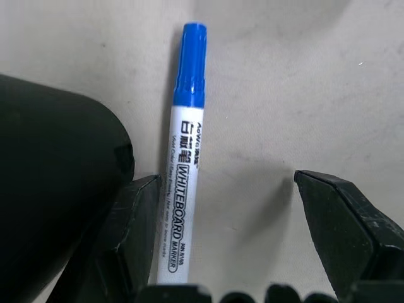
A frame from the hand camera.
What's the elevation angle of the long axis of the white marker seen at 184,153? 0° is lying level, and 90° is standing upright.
3°
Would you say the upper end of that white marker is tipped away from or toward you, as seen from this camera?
toward
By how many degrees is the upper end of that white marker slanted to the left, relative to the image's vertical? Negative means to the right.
-5
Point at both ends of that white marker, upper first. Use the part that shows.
196,23 and 172,284
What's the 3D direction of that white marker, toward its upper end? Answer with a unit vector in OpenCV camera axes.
(0.10, -0.99, -0.14)
